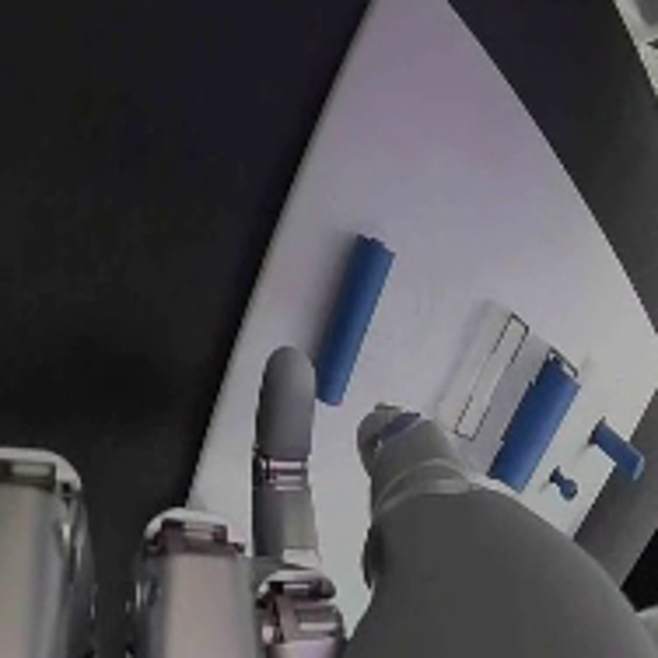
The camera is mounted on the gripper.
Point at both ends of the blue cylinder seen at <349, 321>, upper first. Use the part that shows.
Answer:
<376, 241> and <323, 400>
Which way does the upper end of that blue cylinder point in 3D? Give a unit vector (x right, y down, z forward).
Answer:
[0.36, -0.91, -0.19]
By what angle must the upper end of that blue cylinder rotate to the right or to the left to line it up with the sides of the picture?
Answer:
Turn it 18° left
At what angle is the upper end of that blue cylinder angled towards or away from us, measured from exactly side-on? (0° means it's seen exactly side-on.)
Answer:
9° towards
